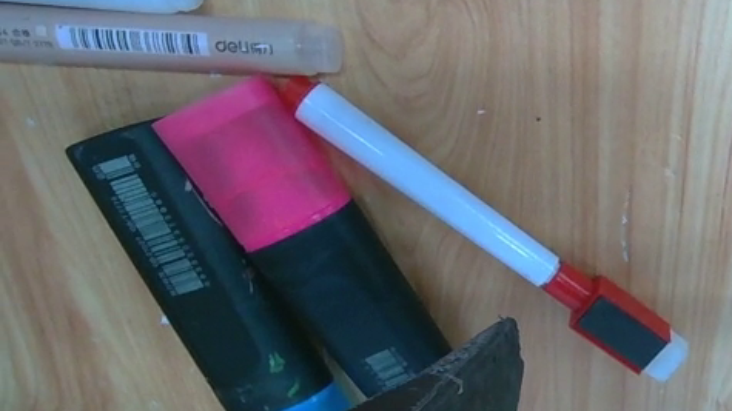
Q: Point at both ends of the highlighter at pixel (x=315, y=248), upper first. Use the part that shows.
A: (x=204, y=98) and (x=414, y=378)
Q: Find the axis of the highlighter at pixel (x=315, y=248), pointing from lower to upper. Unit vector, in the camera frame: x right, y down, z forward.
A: (-0.53, -0.84, -0.15)
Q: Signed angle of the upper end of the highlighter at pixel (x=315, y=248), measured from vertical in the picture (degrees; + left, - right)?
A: 37
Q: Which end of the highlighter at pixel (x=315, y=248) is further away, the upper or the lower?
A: Lower.
